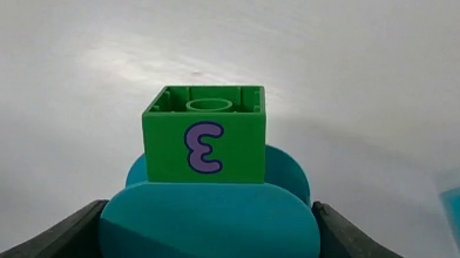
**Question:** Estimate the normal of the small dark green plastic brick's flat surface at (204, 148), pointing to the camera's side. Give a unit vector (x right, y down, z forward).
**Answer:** x=-0.03, y=0.31, z=-0.95

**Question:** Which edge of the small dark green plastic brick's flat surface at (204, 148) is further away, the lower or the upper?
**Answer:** the lower edge

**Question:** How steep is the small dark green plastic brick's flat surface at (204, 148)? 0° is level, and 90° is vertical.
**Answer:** 19 degrees

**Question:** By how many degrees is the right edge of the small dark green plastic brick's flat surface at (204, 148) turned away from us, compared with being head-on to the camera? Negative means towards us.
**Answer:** -5

